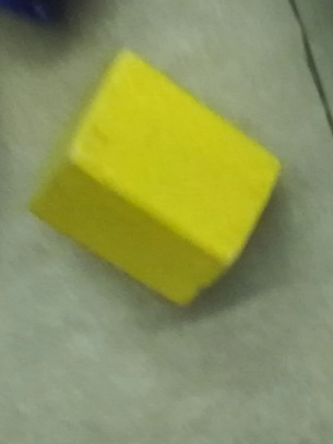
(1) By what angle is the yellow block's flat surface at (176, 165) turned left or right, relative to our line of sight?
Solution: 19 degrees right
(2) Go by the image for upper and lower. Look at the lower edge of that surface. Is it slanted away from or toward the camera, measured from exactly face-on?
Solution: toward the camera
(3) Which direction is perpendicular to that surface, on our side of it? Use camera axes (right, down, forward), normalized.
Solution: (0.31, -0.17, -0.94)
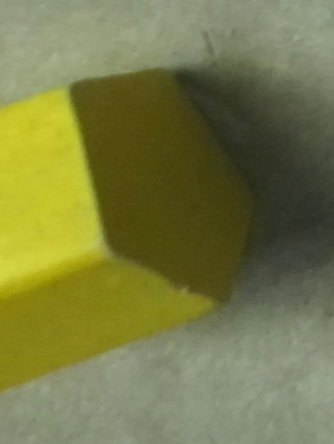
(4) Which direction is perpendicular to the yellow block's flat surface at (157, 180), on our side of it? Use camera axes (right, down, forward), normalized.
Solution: (0.79, -0.34, -0.51)
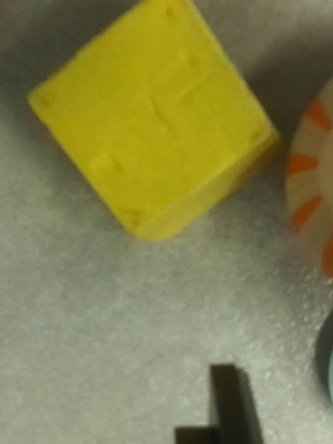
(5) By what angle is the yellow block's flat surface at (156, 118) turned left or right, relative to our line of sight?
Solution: 3 degrees left
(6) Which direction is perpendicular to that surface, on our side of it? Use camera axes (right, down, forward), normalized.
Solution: (-0.04, 0.21, -0.98)
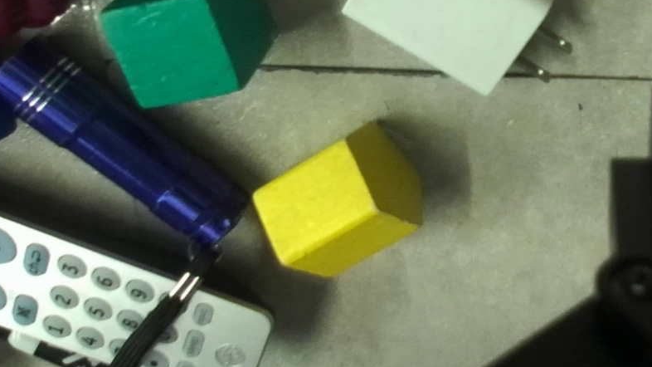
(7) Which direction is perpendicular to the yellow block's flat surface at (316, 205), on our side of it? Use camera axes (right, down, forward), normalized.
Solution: (-0.54, 0.04, -0.84)
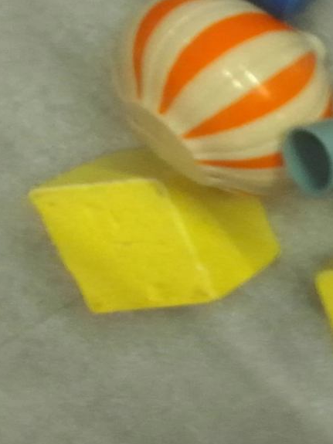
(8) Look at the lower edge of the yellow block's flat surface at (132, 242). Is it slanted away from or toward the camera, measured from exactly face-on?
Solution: away from the camera
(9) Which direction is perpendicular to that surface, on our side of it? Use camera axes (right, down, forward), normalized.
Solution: (-0.46, 0.44, -0.77)
